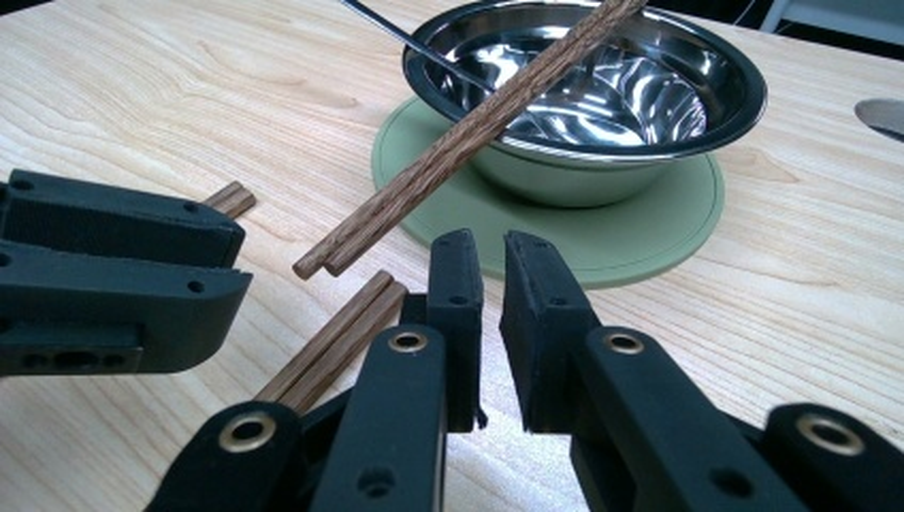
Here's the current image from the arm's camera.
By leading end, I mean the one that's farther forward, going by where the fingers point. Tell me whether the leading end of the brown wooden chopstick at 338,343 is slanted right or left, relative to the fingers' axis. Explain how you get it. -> Ends: upper 397,280; lower 272,412
Axis, lower to upper (right, down, forward): [0.55, -0.62, 0.55]
Fingers: [-0.01, -0.31, 0.95]
Result: right
